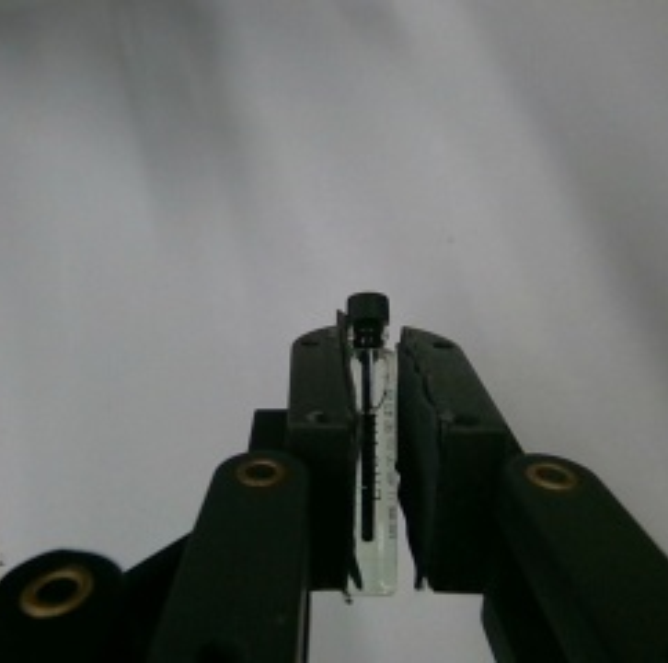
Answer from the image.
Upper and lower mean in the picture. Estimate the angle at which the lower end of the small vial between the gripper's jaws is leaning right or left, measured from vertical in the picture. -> right by 1 degree
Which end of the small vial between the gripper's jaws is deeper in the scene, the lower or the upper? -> upper
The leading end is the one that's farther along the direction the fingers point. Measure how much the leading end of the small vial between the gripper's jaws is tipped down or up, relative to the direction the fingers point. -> up by 47 degrees
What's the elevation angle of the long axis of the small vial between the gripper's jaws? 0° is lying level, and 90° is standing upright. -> 2 degrees
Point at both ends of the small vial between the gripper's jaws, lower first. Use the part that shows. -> (379, 595) and (371, 293)
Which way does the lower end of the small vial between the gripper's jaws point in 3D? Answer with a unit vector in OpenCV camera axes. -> x=0.00, y=0.91, z=-0.42
